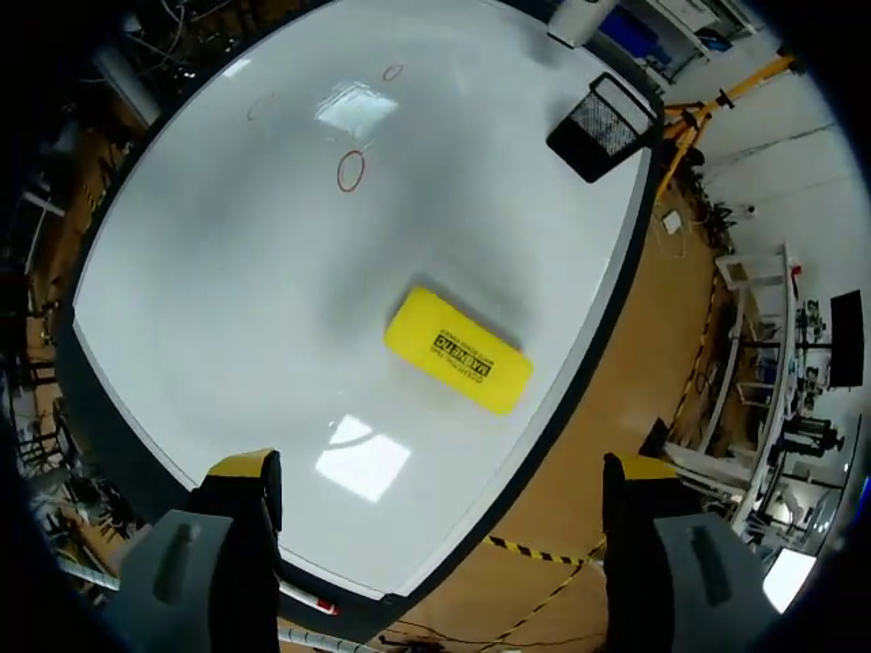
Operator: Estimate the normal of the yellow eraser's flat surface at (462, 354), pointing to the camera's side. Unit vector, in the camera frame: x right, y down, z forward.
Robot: (0.15, -0.04, -0.99)
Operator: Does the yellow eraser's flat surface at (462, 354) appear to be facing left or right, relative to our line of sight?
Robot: right
